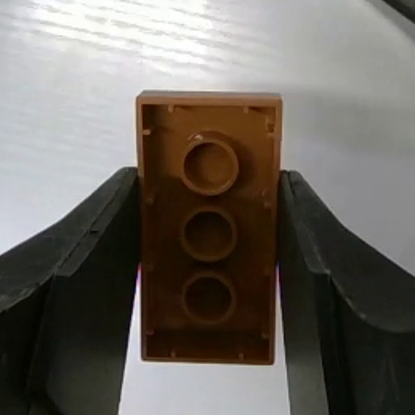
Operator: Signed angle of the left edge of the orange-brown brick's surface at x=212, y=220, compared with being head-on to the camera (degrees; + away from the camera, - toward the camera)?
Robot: 5
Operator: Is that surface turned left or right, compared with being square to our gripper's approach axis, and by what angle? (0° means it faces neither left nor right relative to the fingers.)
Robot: Left by 3°
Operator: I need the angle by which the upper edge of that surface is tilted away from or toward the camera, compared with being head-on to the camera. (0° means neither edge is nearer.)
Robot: Toward the camera by 16°
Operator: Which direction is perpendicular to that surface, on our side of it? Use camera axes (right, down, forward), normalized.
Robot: [-0.09, 0.25, -0.96]
